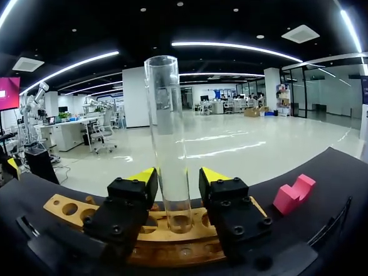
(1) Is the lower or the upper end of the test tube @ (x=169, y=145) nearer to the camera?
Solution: upper
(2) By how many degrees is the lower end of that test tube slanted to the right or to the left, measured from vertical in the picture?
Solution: 7 degrees right
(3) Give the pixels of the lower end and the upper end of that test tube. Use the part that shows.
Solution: (x=181, y=232) and (x=161, y=55)
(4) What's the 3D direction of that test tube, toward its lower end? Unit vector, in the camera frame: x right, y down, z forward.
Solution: (0.10, 0.99, 0.12)
